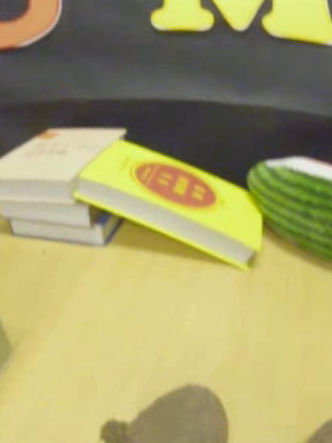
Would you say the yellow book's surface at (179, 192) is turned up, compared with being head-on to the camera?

yes

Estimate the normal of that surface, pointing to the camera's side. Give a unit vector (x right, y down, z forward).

x=0.34, y=-0.77, z=-0.54

